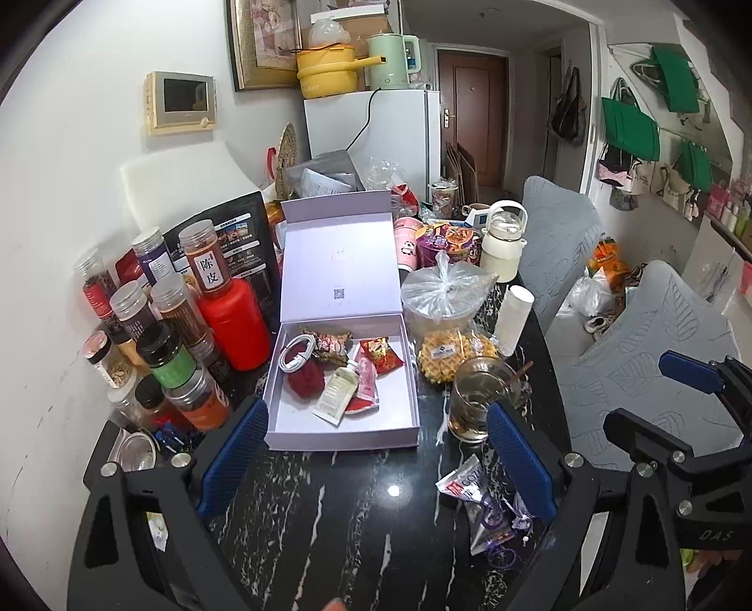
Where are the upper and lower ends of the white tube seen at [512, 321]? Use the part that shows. [521, 286] and [501, 355]
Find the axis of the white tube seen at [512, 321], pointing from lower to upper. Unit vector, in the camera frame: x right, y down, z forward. [-0.06, -0.80, -0.60]
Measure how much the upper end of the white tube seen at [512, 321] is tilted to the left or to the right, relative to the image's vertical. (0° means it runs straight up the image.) 16 degrees right
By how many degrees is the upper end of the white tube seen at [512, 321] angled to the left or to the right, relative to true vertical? 1 degree left
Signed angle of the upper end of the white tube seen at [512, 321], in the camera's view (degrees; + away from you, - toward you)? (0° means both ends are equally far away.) -38
